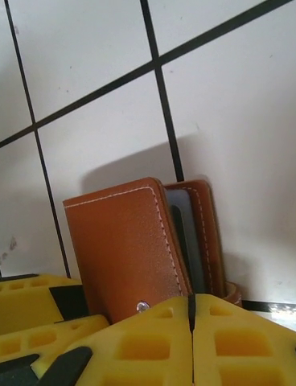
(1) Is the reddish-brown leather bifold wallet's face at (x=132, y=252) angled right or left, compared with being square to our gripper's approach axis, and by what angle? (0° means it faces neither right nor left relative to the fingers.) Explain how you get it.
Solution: Normal (right, down, forward): x=-0.70, y=0.22, z=-0.68
Fingers: x=0.11, y=-0.44, z=0.89
Result: 38° left
